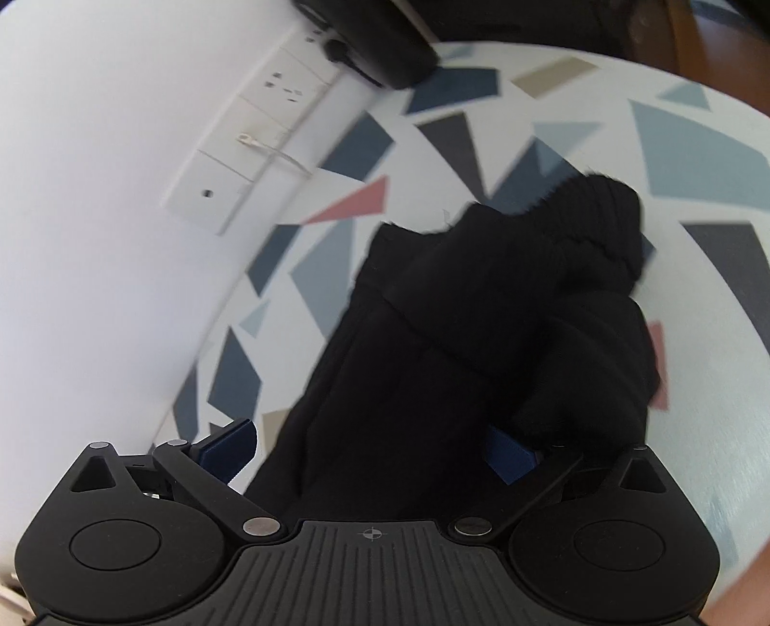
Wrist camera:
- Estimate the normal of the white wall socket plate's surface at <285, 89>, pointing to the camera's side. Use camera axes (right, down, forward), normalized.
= x=0.55, y=0.46, z=-0.70
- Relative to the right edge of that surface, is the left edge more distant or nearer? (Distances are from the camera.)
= nearer
